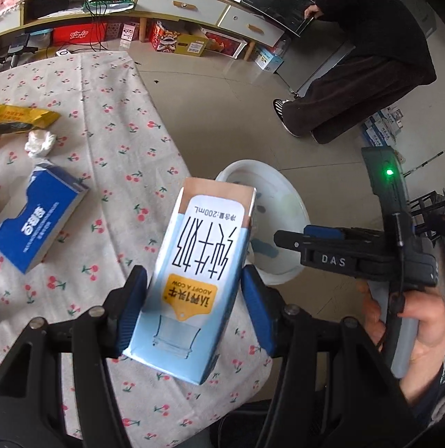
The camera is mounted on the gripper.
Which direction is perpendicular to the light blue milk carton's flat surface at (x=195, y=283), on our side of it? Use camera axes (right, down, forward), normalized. (-0.01, -0.39, -0.92)
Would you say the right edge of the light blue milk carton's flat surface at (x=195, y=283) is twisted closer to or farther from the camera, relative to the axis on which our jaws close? closer
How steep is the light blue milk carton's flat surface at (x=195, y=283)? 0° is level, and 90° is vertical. 28°
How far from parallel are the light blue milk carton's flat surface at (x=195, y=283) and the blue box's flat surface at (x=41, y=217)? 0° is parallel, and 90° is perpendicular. 30°
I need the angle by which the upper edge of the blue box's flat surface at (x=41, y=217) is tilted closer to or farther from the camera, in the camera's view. farther by 20°
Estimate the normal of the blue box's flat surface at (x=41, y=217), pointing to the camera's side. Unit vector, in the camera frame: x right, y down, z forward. (0.48, -0.29, -0.83)
